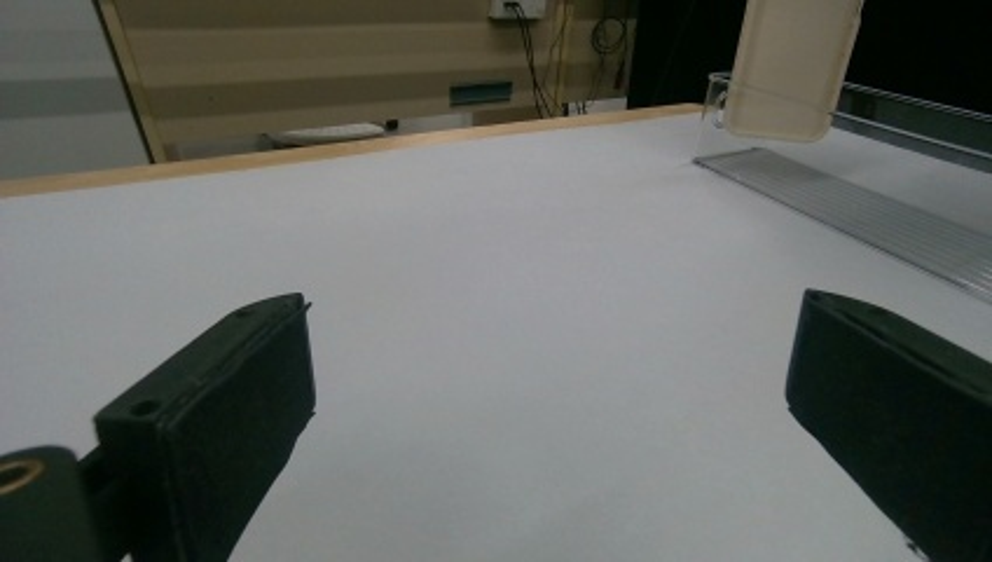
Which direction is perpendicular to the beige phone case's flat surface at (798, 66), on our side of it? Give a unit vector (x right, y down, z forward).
(-0.32, 0.41, -0.85)
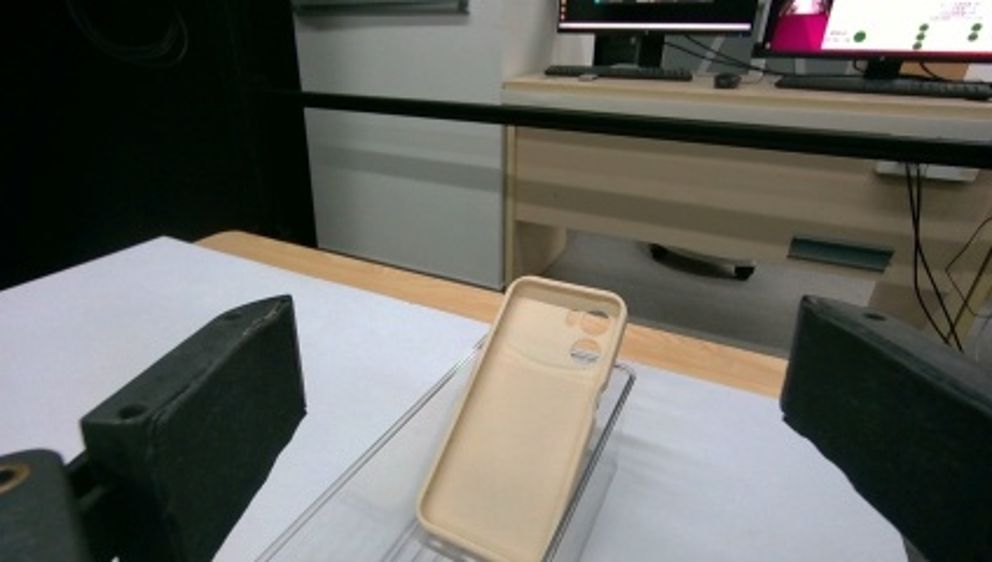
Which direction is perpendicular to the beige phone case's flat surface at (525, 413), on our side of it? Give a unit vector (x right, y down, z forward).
(-0.21, -0.53, -0.82)
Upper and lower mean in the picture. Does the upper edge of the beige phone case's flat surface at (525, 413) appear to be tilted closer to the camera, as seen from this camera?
No
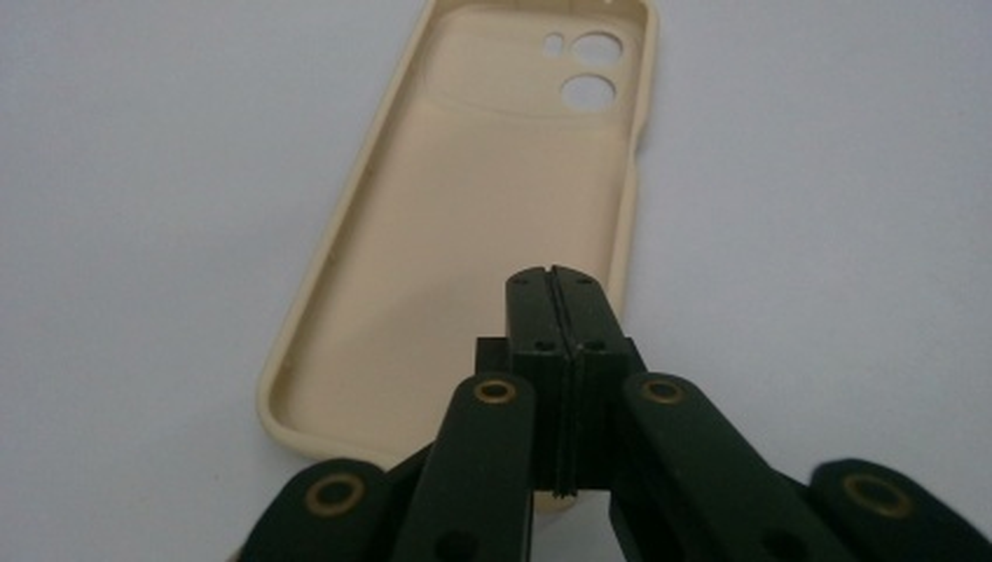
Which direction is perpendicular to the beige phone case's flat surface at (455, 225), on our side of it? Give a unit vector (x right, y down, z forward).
(-0.04, -0.44, -0.90)
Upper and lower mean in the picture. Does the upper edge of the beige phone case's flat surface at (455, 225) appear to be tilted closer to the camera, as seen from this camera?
No
